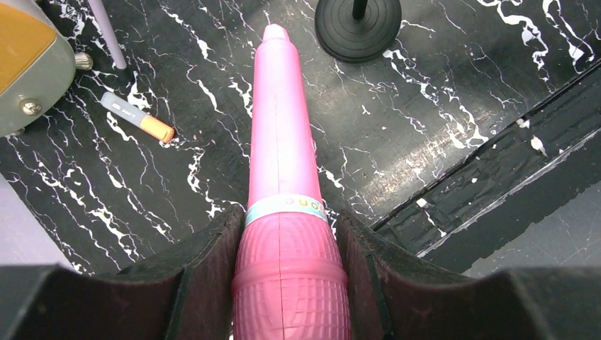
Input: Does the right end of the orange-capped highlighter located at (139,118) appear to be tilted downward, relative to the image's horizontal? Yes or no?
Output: yes
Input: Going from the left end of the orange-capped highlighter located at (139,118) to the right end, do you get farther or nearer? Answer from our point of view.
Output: nearer
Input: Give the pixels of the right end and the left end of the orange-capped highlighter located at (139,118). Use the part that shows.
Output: (172,137) and (102,96)
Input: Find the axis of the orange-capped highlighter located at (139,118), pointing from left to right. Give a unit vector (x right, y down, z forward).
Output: (0.87, 0.49, -0.09)
